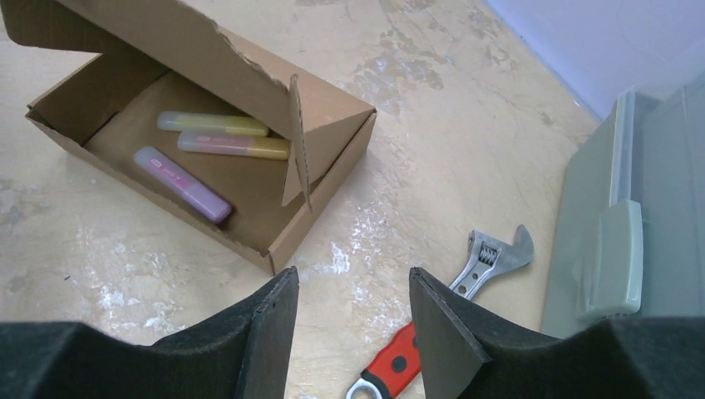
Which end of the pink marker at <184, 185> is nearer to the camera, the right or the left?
right
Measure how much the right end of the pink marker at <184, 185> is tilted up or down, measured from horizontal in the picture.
down by 37 degrees
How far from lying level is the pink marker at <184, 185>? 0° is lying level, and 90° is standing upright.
2 degrees
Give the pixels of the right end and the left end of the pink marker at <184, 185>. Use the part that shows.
<226, 217> and <138, 150>
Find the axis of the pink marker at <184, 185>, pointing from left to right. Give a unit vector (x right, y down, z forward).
[0.81, 0.55, -0.22]
